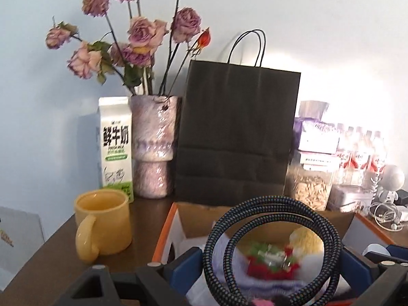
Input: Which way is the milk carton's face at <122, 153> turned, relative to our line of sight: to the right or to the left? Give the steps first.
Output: Normal (right, down, forward): x=0.54, y=0.19, z=-0.82
Result: right
